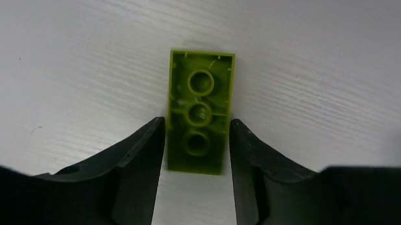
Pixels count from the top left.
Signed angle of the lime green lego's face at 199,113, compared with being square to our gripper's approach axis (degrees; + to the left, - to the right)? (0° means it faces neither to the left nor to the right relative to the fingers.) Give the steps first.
Normal (right, down, forward): x=-0.03, y=0.24, z=-0.97
Fingers: x=0.02, y=-0.81, z=0.58
Result: 1

